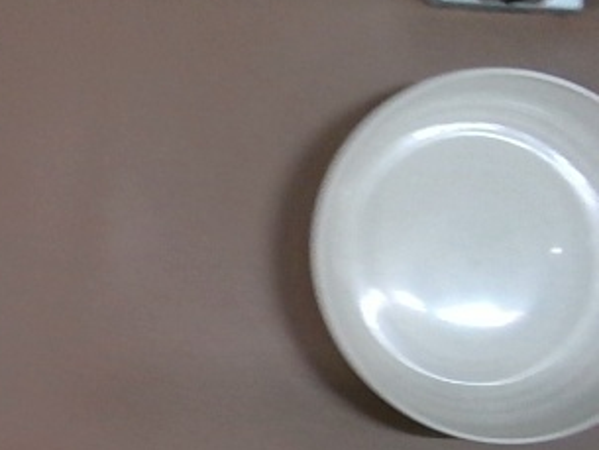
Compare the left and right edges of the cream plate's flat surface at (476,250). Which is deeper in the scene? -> right
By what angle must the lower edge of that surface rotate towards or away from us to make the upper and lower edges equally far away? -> turn it away from us by 7 deg
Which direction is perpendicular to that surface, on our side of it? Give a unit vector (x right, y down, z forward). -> [0.39, -0.14, -0.91]
